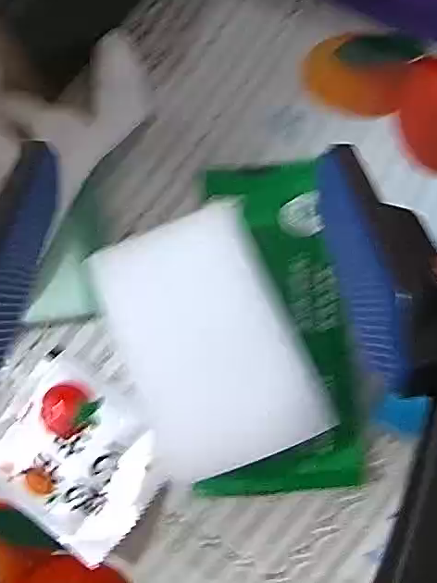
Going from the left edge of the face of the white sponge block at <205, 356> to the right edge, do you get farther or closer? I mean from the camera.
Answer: Closer
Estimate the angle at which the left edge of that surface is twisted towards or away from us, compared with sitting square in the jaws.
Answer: 14° away
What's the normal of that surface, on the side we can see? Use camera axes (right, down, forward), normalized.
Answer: (-0.19, -0.17, -0.97)
